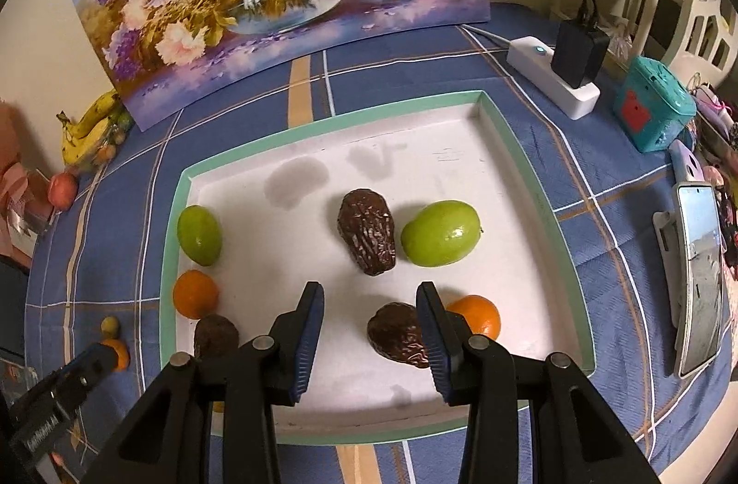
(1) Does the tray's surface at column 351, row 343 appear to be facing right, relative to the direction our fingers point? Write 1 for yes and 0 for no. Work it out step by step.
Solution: Normal (right, down, forward): (-0.16, -0.35, -0.92)
Fingers: (-0.01, -0.34, 0.94)
Result: 0
